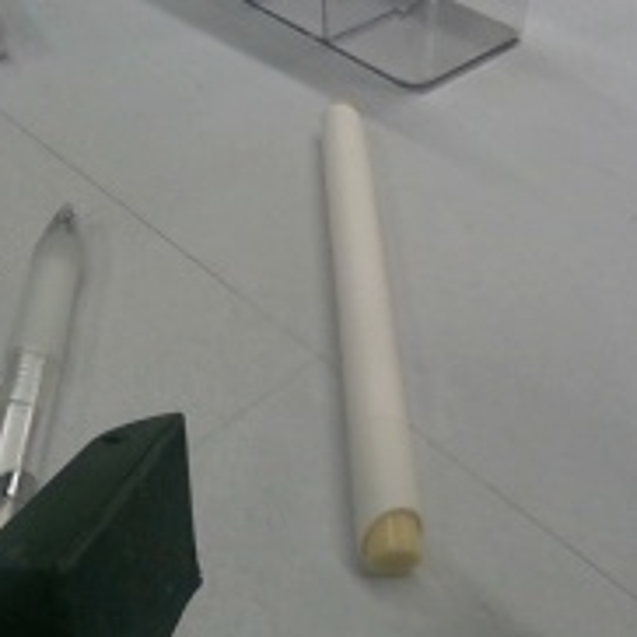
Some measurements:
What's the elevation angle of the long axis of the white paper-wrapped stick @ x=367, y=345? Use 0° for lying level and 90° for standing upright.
2°
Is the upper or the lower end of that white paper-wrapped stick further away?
upper
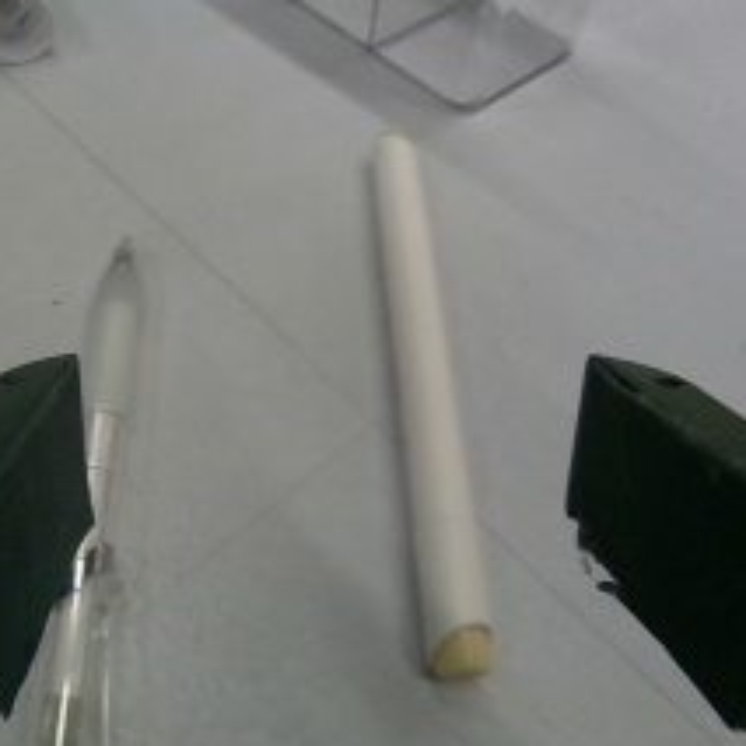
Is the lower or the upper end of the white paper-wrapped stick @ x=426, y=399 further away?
upper
